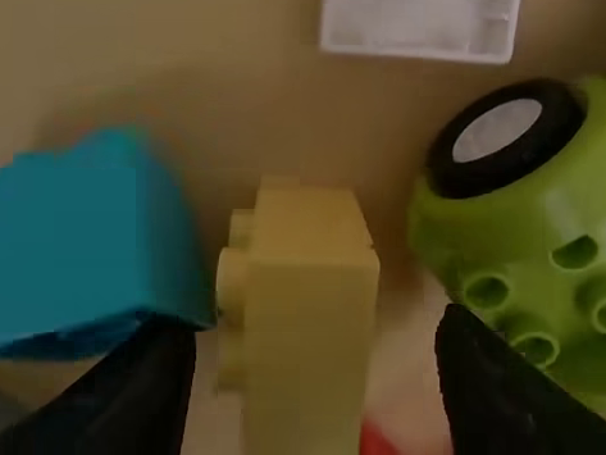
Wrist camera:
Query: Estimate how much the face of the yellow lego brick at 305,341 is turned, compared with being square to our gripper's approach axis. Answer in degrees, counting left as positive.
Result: -2
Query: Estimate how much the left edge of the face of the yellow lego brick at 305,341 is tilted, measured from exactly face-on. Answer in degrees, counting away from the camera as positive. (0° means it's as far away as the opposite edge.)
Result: -2
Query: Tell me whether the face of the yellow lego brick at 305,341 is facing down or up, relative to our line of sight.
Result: down
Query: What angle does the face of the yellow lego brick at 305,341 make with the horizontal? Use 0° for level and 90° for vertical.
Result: 0°
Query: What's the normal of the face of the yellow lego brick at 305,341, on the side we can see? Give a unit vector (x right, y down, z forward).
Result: [0.02, 0.42, -0.91]
